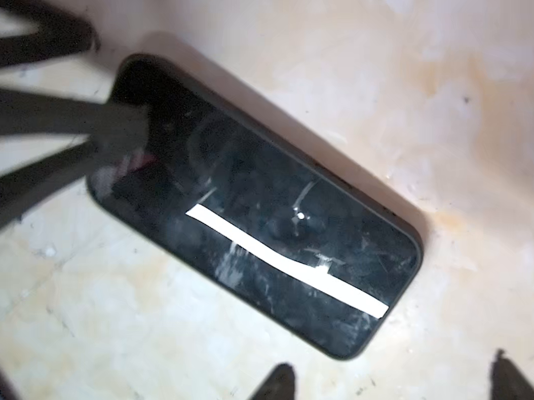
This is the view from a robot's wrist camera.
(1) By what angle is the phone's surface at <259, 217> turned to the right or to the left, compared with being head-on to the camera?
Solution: To the left by 28 degrees
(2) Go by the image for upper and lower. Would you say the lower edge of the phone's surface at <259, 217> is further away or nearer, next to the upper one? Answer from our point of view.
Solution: Further away
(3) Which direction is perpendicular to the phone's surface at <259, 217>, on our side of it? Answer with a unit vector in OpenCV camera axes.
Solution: [-0.43, 0.26, -0.87]
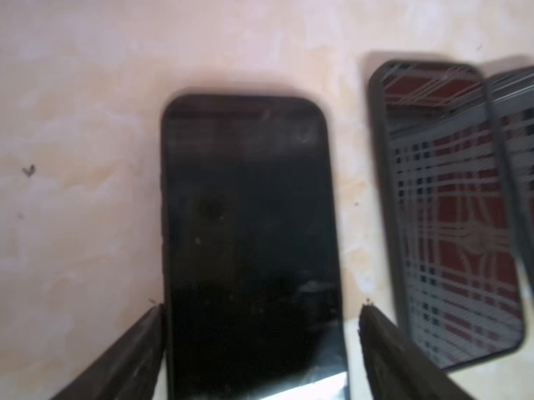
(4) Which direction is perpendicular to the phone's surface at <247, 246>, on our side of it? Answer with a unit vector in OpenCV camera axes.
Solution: [0.26, -0.06, -0.96]
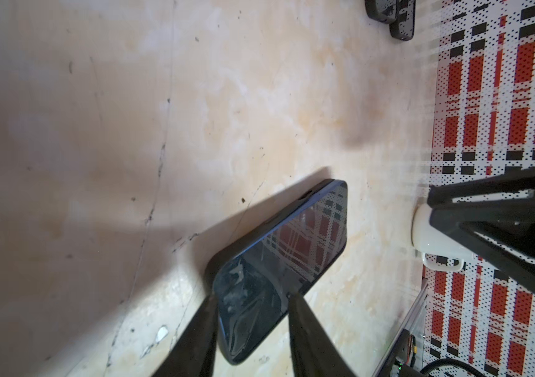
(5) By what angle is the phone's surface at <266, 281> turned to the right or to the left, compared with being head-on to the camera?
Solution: To the right by 45 degrees
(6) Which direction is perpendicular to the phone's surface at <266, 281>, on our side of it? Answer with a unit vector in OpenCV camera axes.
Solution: [0.68, 0.06, -0.73]
